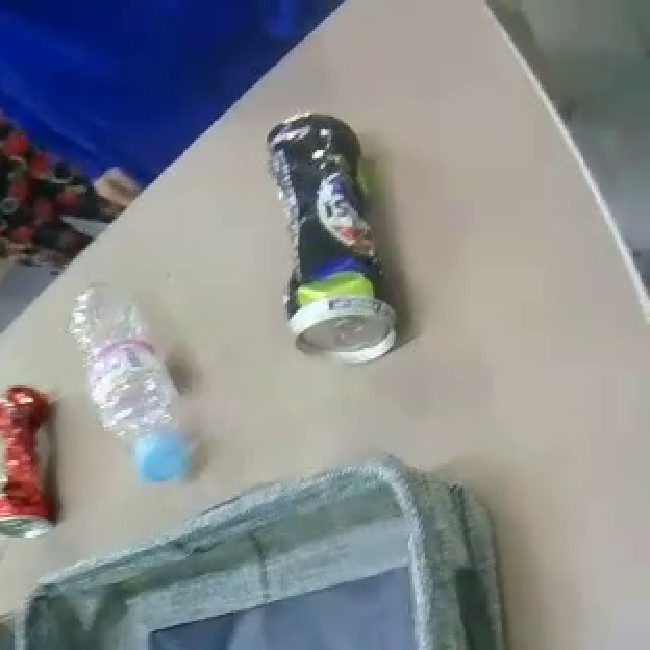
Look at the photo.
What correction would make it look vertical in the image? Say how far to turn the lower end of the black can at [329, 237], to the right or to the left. turn it 8 deg left
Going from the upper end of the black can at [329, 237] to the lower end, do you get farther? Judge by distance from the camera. no
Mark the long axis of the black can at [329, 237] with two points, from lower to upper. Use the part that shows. [343, 362] and [309, 114]
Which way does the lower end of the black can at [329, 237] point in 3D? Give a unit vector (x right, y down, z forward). [0.06, 0.91, -0.42]
